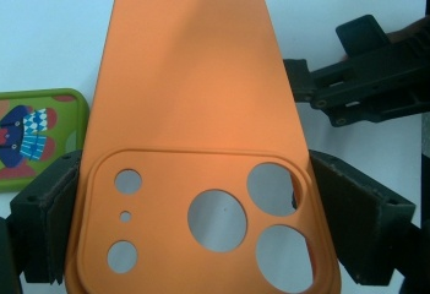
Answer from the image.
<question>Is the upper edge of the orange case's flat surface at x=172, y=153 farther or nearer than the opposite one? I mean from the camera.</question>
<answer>farther</answer>
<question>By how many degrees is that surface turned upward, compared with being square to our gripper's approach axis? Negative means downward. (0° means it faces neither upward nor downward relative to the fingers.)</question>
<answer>42</answer>
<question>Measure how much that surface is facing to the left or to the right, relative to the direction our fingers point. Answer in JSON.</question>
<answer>{"direction": "right", "degrees": 2}</answer>
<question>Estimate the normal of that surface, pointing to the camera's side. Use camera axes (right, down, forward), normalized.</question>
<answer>(0.17, -0.41, -0.89)</answer>
